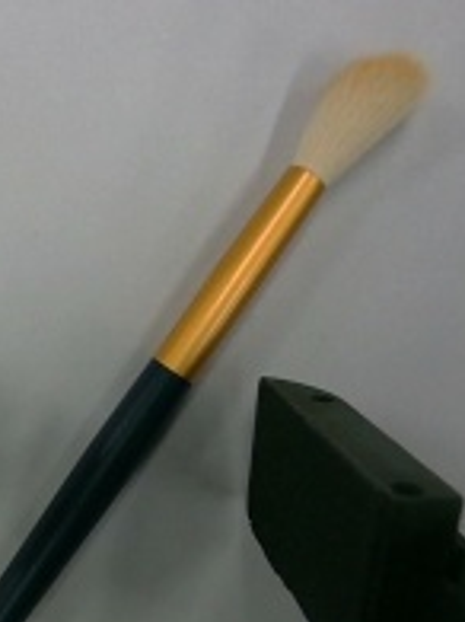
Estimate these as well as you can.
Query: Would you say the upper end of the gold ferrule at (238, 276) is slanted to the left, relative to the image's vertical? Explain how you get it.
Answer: Ends: upper (312, 174); lower (171, 370)
Result: No
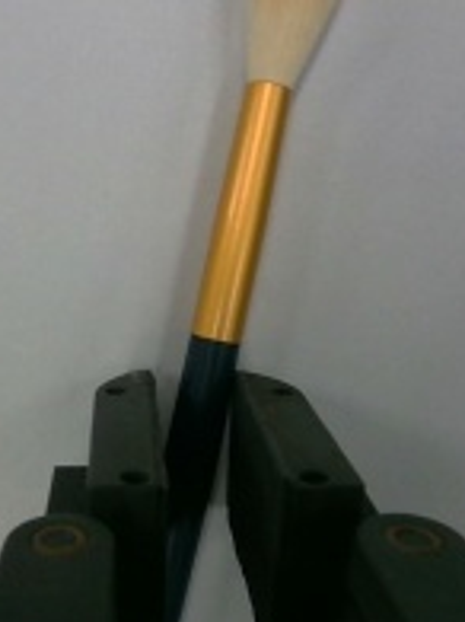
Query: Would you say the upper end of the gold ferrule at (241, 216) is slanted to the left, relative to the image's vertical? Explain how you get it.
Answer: Ends: upper (269, 83); lower (215, 339)
Result: No
